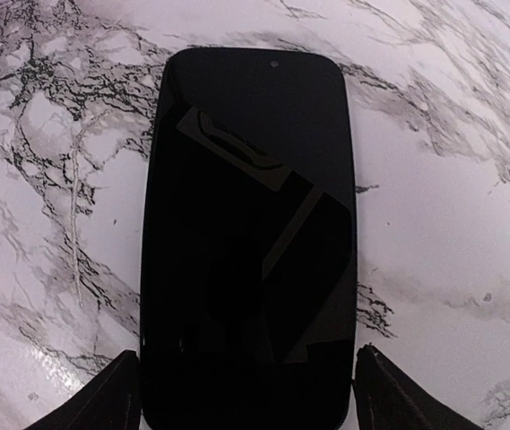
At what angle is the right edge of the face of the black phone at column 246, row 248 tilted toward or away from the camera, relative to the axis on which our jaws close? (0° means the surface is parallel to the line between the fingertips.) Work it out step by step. Normal (right, down, forward): [0.07, -0.17, -0.98]
Line between the fingertips: [1.00, -0.01, 0.03]
Result: away by 2°
